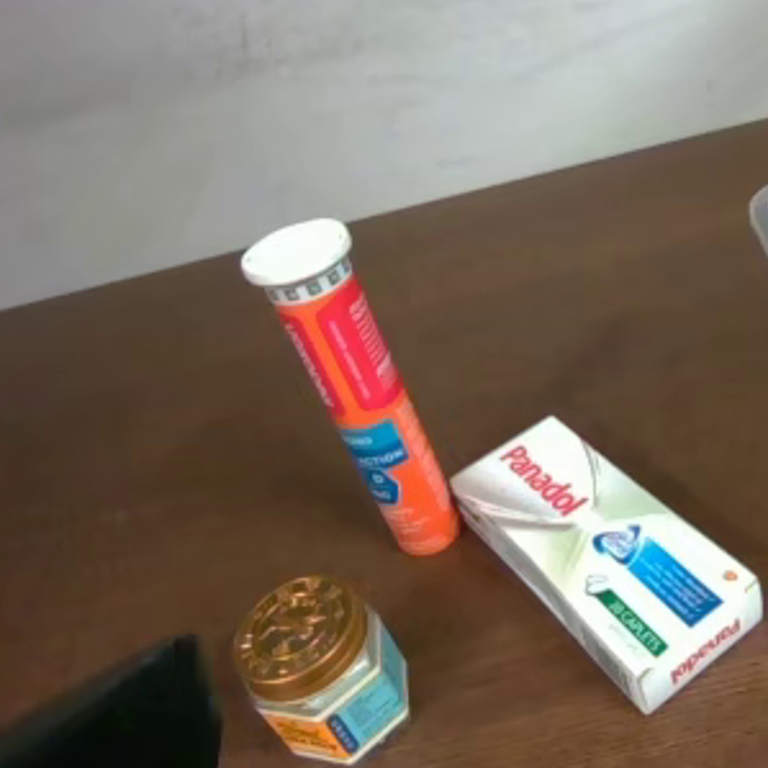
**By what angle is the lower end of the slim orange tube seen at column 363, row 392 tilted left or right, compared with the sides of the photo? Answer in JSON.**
{"direction": "right", "degrees": 27}

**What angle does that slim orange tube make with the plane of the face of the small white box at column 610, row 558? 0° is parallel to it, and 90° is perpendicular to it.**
88 degrees

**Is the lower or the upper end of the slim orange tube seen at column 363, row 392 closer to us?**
upper

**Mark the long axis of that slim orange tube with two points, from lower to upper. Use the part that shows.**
column 442, row 548 and column 282, row 229

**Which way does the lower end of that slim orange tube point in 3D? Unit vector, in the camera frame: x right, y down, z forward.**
(0.34, 0.74, 0.58)

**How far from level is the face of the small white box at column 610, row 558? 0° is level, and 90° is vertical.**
2 degrees

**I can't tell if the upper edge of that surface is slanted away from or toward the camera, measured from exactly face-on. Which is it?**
away

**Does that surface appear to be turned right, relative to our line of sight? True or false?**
false

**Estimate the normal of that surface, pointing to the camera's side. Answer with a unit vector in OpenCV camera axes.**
(-0.33, -0.76, -0.56)

